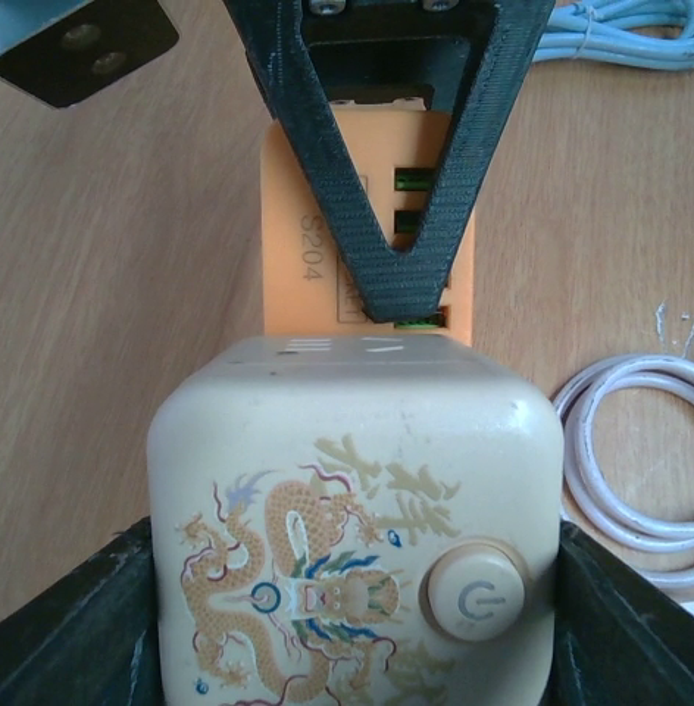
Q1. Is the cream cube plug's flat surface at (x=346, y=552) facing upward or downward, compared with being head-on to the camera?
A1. Down.

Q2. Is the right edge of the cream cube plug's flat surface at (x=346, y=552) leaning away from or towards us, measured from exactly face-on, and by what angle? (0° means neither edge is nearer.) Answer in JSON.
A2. {"direction": "away", "degrees": 2}

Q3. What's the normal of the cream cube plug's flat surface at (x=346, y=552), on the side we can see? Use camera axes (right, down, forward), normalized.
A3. x=0.03, y=0.10, z=-0.99

